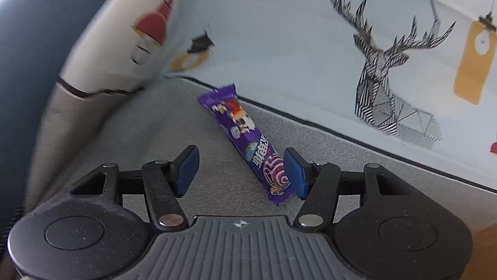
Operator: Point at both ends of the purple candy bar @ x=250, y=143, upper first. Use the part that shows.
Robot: x=212, y=88 and x=289, y=197
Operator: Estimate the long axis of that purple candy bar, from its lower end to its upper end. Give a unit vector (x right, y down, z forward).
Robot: x=-0.55, y=-0.79, z=0.26
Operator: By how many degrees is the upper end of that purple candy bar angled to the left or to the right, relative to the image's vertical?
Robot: 35° left.
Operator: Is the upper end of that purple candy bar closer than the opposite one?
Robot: Nope.
